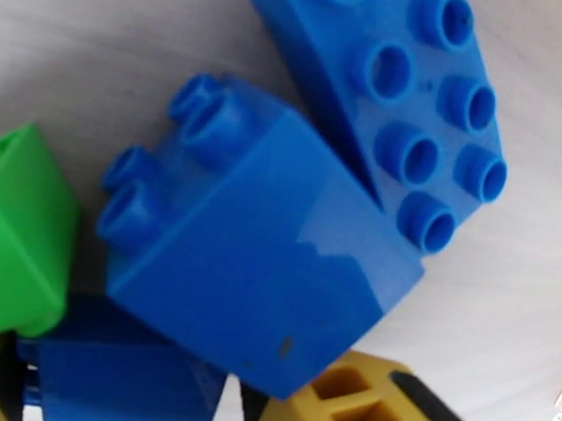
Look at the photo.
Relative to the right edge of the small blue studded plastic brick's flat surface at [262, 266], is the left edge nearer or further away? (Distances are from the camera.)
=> Nearer
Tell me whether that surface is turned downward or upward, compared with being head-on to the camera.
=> Down
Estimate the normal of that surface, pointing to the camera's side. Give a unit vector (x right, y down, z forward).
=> (0.37, 0.38, -0.85)
